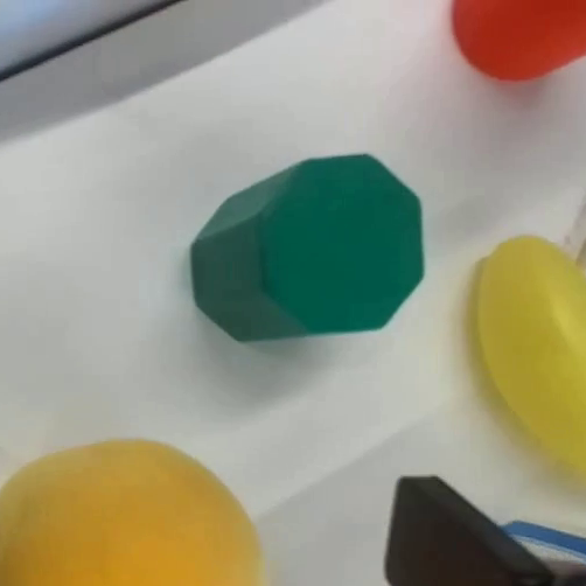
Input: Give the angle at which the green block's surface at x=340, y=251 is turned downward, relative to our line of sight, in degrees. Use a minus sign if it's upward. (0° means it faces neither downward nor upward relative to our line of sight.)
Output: -6
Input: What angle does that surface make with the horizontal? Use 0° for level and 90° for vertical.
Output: 2 deg
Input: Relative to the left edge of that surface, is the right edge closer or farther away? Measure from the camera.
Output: Farther away
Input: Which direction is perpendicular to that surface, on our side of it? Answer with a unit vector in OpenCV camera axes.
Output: x=0.43, y=-0.05, z=-0.90
